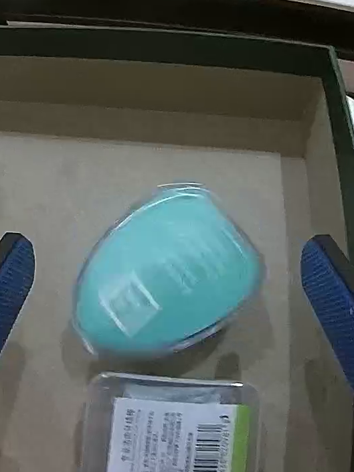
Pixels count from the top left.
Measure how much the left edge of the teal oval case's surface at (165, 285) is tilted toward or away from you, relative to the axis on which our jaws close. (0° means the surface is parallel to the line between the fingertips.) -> toward by 3°
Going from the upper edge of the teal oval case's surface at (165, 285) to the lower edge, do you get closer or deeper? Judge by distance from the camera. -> closer
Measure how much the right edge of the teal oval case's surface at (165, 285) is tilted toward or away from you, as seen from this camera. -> away by 3°
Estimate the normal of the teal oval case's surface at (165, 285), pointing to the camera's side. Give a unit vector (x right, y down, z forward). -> (0.08, -0.33, -0.94)
